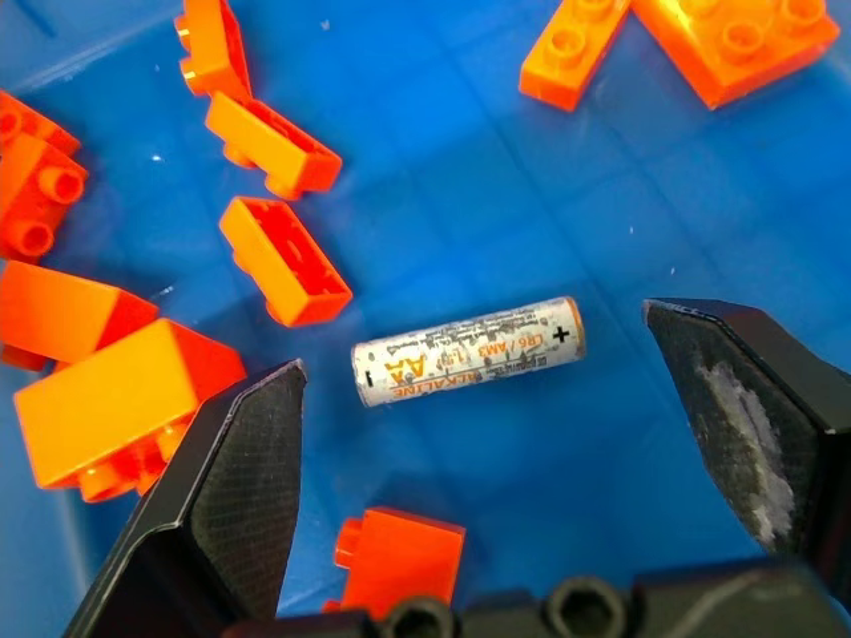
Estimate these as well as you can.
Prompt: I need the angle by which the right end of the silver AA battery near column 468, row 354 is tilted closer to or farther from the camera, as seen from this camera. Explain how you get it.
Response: Ends: right column 583, row 326; left column 356, row 381
Axis, left to right (right, down, forward): (0.97, -0.24, -0.01)
Result: farther by 3 degrees

